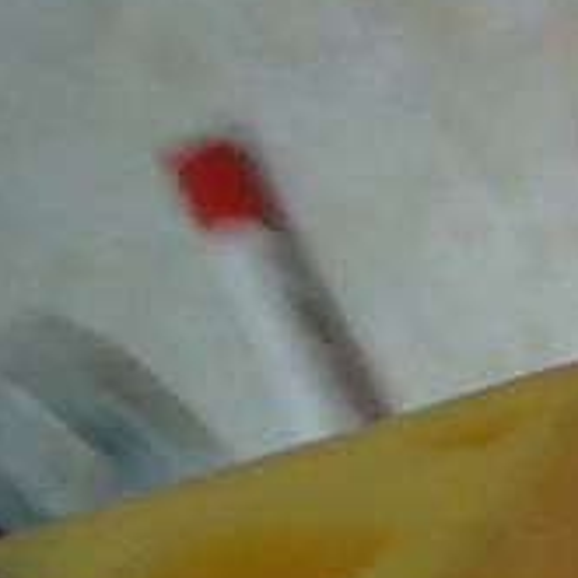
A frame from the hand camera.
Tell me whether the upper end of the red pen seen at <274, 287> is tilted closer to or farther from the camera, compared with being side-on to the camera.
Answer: Farther from the camera.
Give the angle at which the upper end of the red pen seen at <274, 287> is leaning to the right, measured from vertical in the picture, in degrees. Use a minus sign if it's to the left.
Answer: -27
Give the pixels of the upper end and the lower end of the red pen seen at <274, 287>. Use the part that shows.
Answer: <198, 137> and <349, 436>
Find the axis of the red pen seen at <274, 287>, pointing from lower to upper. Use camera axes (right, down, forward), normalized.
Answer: x=-0.36, y=-0.72, z=0.60
